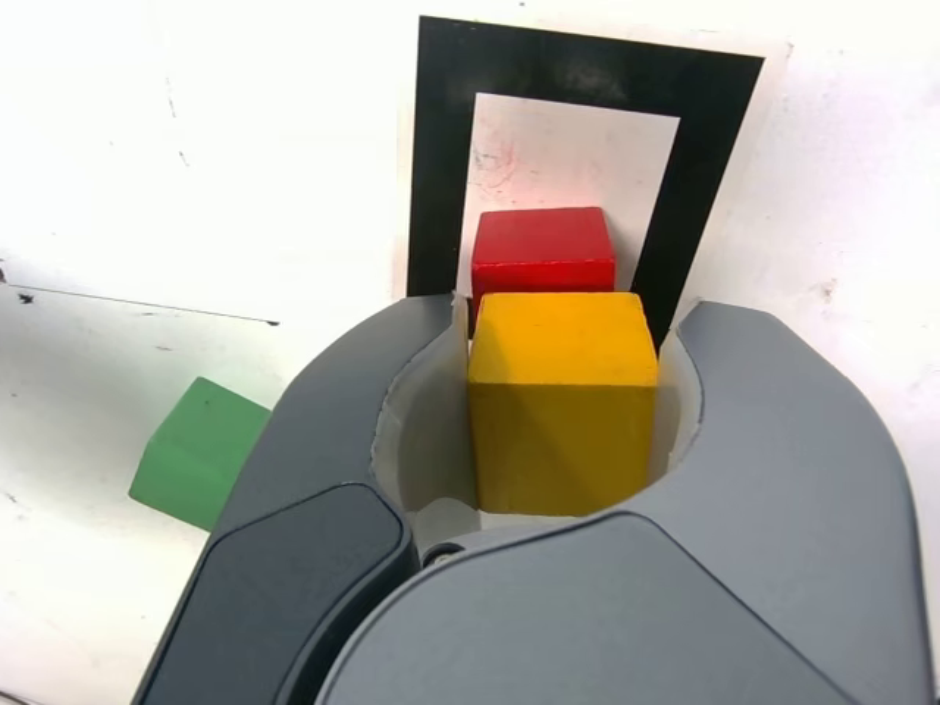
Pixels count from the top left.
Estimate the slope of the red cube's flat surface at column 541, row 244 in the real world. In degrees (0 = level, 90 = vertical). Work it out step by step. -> Normal (right, down, forward): x=-0.09, y=-0.81, z=-0.58
Up: x=-0.09, y=0.56, z=-0.82
Result: 88 deg
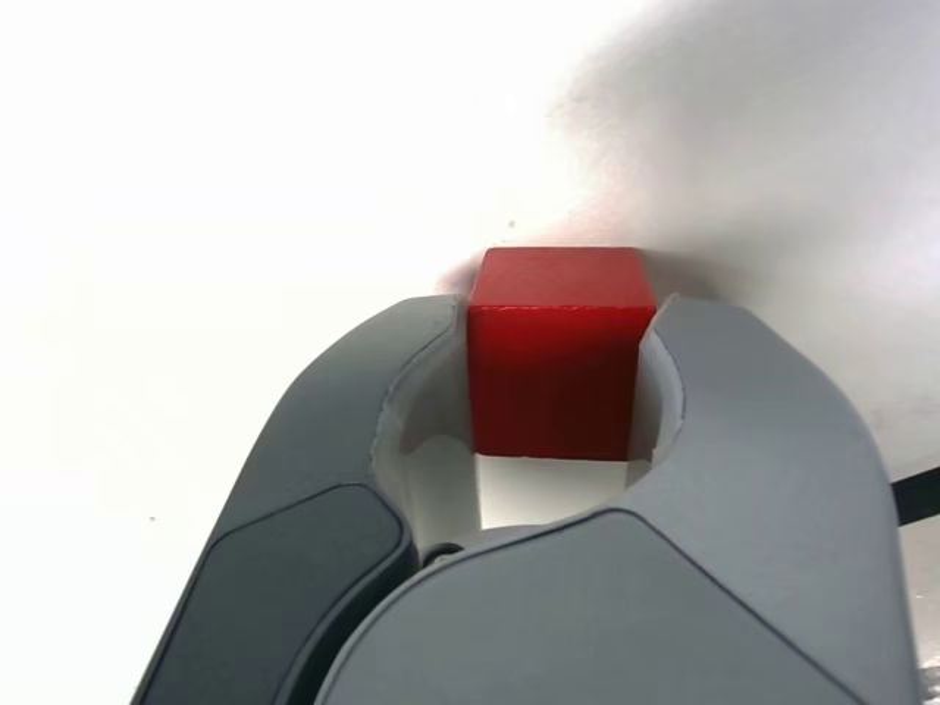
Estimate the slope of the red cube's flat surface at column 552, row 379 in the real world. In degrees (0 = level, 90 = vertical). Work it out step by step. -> Normal (right, down, forward): x=-0.17, y=0.44, z=-0.88
Up: x=-0.14, y=0.48, z=-0.87
Result: 3 deg
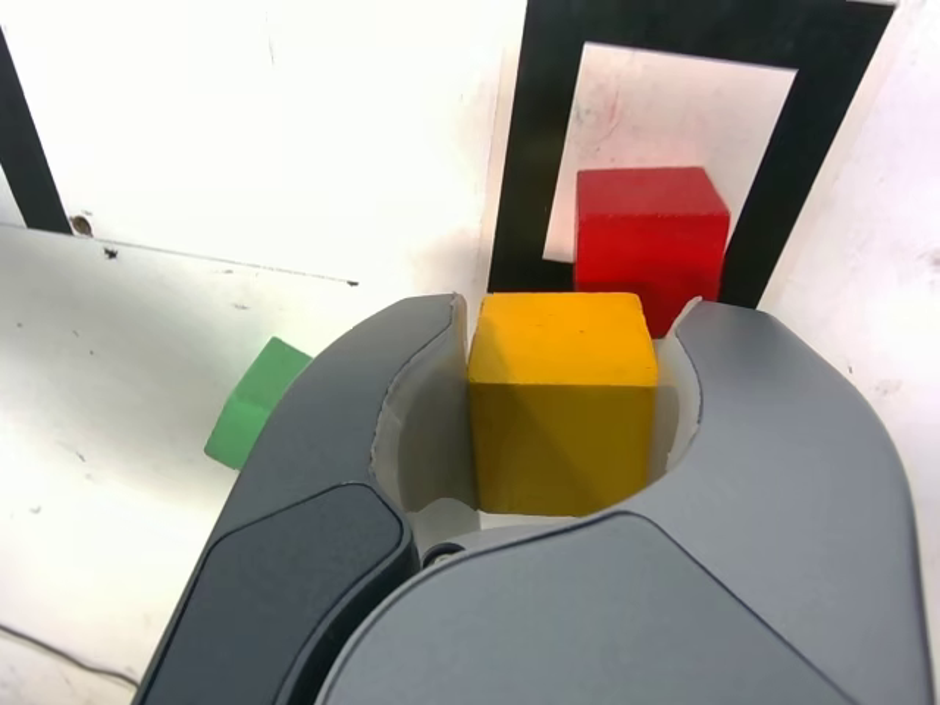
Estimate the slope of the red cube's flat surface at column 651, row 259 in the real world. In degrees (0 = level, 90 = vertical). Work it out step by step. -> Normal (right, down, forward): x=-0.14, y=0.53, z=-0.84
Up: x=-0.14, y=0.57, z=-0.81
Result: 2 deg
